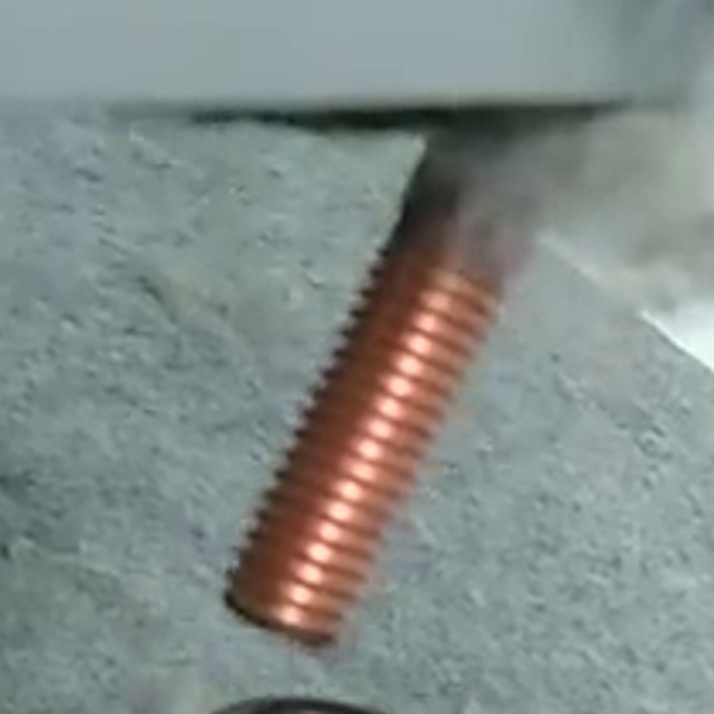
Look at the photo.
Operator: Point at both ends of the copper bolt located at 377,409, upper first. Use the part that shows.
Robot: 492,187 and 264,626
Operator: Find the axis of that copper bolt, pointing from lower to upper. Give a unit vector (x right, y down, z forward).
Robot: [0.46, -0.88, 0.09]
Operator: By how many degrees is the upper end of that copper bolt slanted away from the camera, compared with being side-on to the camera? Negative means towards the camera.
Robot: 4
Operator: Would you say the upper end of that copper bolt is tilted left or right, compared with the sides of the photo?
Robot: Right.
